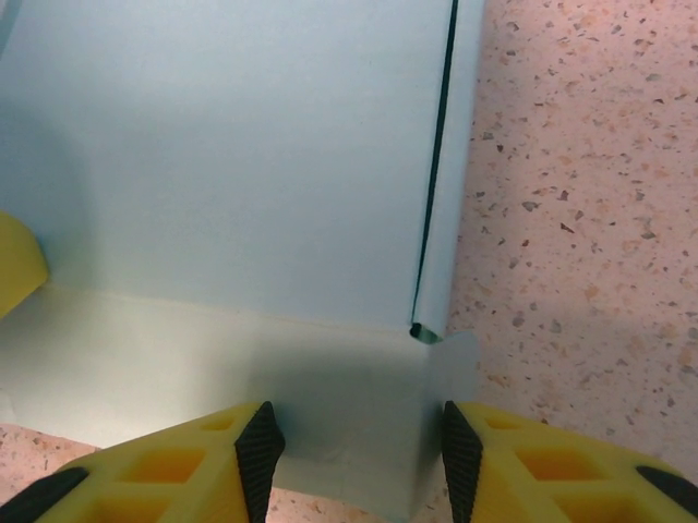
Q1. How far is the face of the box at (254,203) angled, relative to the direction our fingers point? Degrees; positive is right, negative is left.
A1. -14

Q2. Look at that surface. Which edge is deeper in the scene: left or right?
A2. The left edge.

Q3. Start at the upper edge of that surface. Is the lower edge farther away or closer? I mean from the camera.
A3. Closer.

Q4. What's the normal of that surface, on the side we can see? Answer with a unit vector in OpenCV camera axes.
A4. x=-0.22, y=-0.20, z=-0.95

